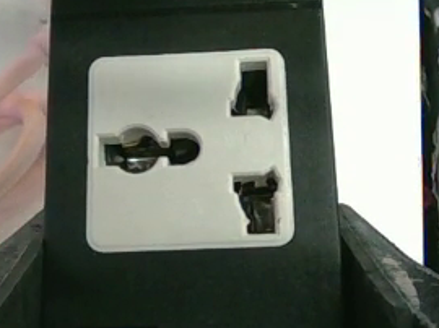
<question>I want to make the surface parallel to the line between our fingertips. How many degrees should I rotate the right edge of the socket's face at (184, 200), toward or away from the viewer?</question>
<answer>Turn it away from the viewer by 2 deg</answer>
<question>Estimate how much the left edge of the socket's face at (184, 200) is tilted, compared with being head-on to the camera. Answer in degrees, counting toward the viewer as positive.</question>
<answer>-4</answer>
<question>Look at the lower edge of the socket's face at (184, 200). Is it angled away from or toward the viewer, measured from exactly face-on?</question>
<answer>Toward</answer>
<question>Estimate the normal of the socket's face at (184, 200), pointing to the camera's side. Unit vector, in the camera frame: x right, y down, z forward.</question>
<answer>(-0.03, -0.19, -0.98)</answer>
